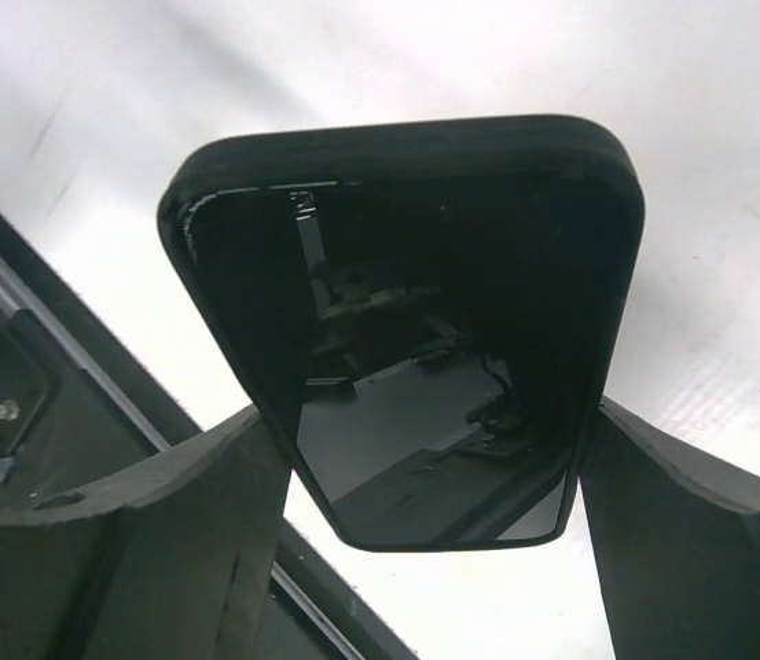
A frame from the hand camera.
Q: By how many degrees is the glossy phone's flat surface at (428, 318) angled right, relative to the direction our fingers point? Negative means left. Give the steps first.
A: Normal (right, down, forward): x=-0.06, y=0.69, z=-0.72
Fingers: x=0.07, y=-0.76, z=0.64
Result: 2
